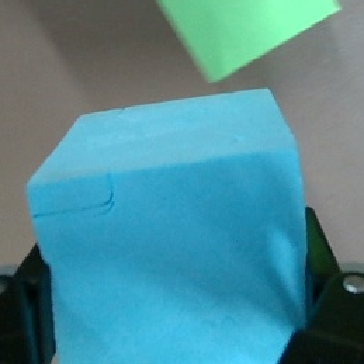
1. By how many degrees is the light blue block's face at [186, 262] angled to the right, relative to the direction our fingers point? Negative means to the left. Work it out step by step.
Normal (right, down, forward): (-0.06, 0.31, -0.95)
Fingers: (0.06, -0.38, 0.92)
Result: 0
